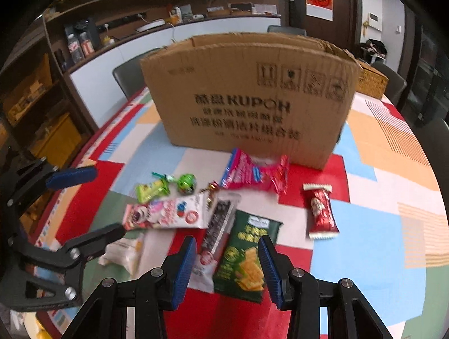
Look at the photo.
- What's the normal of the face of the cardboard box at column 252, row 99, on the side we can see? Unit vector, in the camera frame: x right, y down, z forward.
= (-0.31, 0.77, -0.56)
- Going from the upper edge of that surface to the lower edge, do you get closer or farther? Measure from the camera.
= farther
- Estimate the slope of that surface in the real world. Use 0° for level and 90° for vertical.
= 89 degrees
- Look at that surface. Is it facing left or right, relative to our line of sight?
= left
